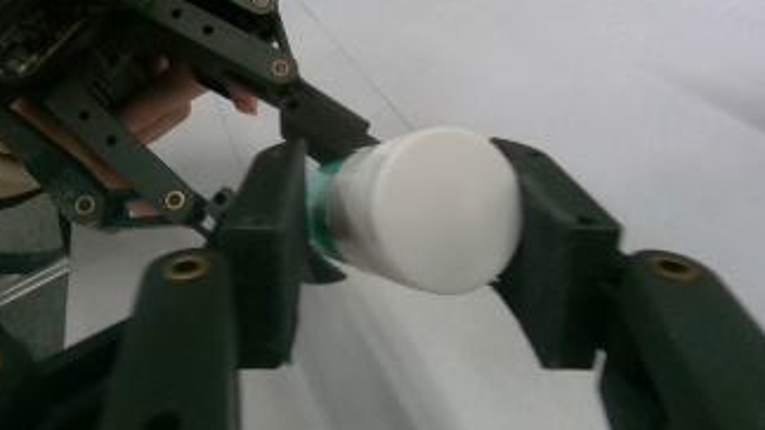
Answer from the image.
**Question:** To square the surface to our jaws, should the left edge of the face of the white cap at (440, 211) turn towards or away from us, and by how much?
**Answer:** turn it 11° away from us

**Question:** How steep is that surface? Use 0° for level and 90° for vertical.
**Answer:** 50°

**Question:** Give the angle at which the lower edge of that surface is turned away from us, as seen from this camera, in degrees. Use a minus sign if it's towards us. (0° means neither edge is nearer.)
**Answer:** 1

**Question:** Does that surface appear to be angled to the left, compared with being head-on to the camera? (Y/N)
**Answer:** N

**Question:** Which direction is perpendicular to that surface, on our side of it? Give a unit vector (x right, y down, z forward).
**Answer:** x=0.25, y=0.03, z=-0.97

